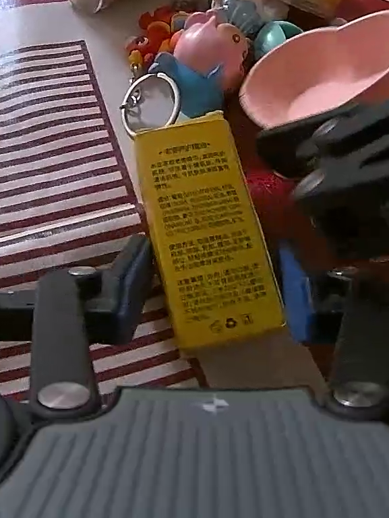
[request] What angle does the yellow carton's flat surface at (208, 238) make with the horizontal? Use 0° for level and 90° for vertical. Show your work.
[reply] Normal (right, down, forward): x=-0.01, y=-0.23, z=-0.97
Up: x=0.07, y=-0.45, z=-0.89
Result: 14 degrees
